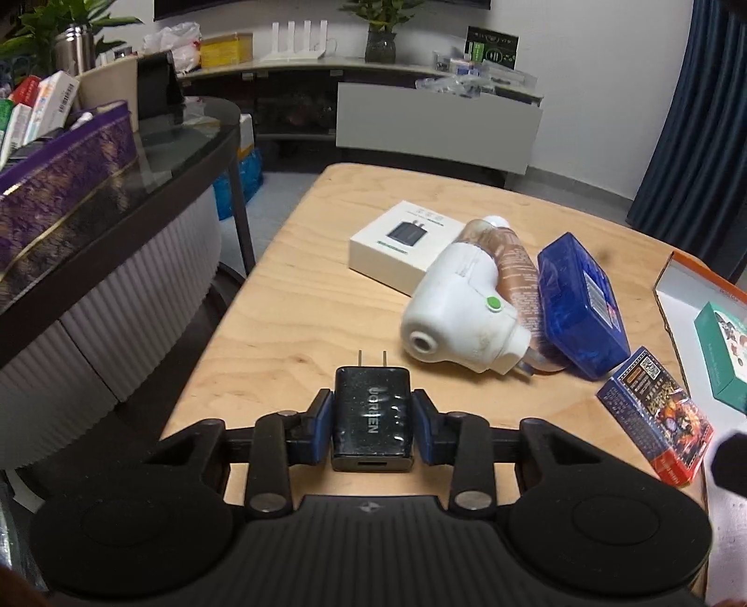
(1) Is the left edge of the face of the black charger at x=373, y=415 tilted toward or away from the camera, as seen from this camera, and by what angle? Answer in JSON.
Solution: {"direction": "away", "degrees": 2}
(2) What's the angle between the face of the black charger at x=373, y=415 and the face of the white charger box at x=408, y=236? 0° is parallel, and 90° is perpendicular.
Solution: 8°
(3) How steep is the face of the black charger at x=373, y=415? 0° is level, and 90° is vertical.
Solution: 9°
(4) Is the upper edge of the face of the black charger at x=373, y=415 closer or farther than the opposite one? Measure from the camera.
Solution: farther
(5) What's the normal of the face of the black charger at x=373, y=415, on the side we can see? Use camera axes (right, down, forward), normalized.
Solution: (-0.03, -0.63, -0.78)
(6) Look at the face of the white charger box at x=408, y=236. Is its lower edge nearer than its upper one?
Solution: yes
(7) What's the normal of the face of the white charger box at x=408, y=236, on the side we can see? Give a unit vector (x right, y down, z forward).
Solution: (0.08, -0.70, -0.71)
